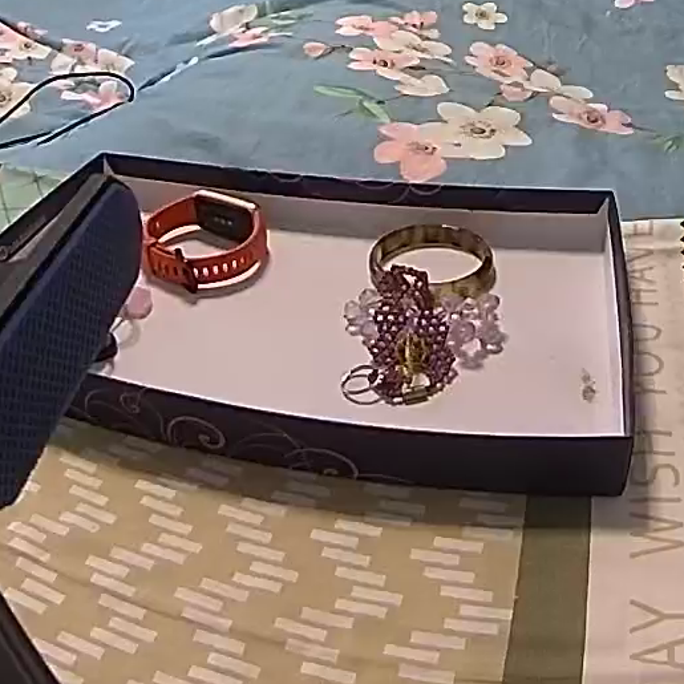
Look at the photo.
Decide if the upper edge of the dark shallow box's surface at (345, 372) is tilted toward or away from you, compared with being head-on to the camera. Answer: away
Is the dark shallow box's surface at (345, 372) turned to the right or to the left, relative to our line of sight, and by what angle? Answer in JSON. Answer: {"direction": "left", "degrees": 6}
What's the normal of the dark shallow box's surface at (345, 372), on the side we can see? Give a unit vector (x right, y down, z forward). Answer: x=-0.07, y=-0.77, z=-0.63
